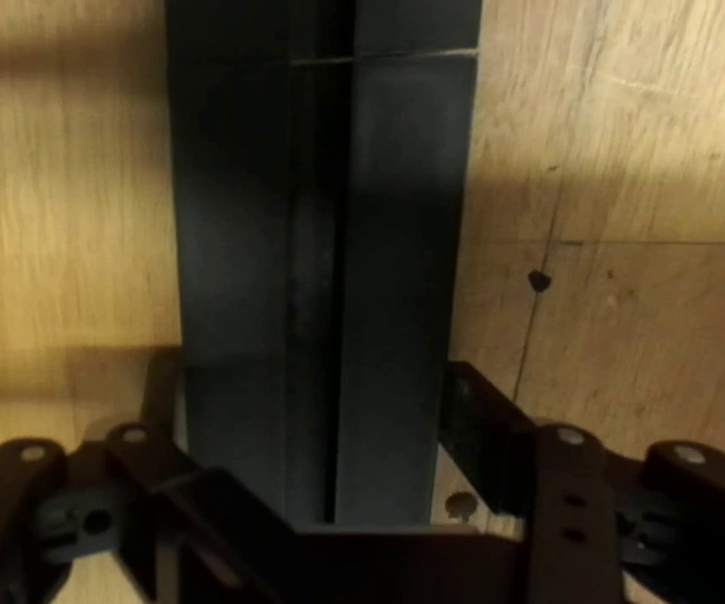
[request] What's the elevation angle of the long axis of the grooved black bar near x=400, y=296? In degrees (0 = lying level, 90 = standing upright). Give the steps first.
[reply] Ends: lower x=381, y=530; upper x=419, y=56
Axis, upper to lower (right, down, forward): x=-0.05, y=0.95, z=0.31
Up: x=0.25, y=0.33, z=-0.91
Result: 1°
